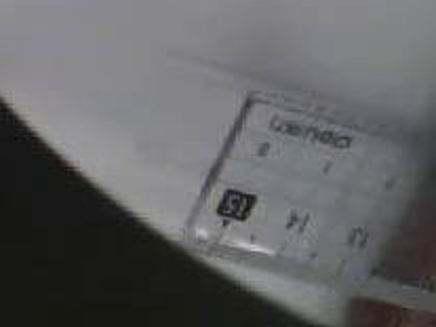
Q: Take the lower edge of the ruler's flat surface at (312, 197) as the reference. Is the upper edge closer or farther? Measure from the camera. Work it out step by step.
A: Normal (right, down, forward): (0.29, 0.58, -0.76)
Result: Closer.
